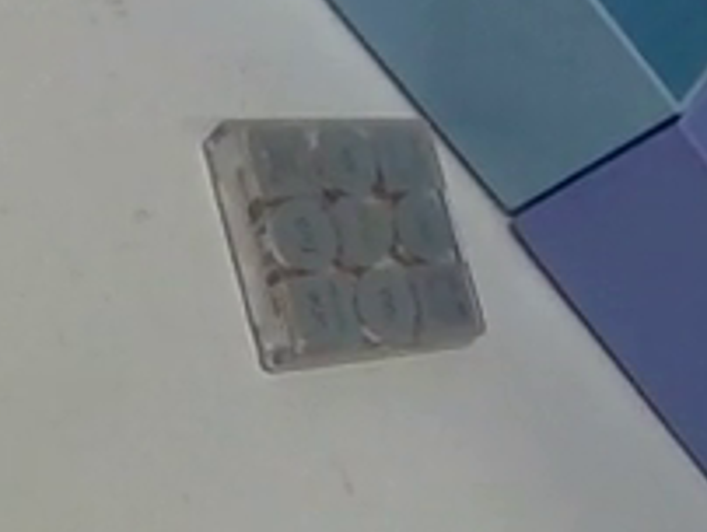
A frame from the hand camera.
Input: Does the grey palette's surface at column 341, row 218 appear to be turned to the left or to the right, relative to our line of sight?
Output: To the right
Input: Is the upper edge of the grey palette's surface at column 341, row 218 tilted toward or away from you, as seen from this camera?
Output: Away from me
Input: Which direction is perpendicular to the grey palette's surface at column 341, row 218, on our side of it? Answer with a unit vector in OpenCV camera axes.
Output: (0.55, -0.36, -0.75)
